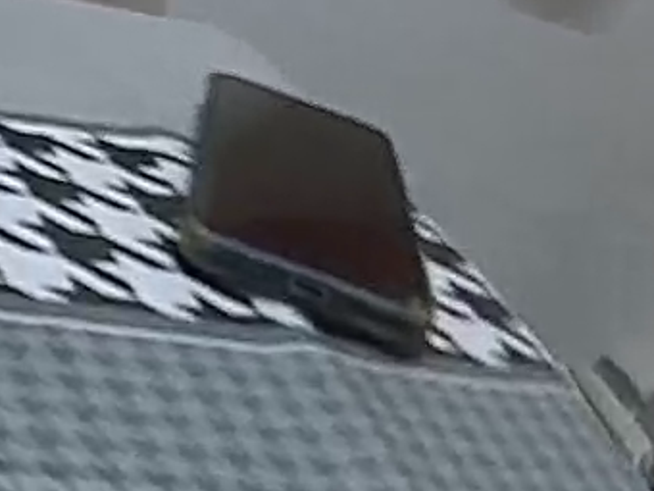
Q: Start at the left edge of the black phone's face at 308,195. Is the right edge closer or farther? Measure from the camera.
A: farther
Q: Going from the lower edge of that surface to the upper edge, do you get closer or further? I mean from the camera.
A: further
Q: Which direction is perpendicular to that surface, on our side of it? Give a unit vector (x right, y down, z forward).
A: (0.34, -0.86, -0.37)
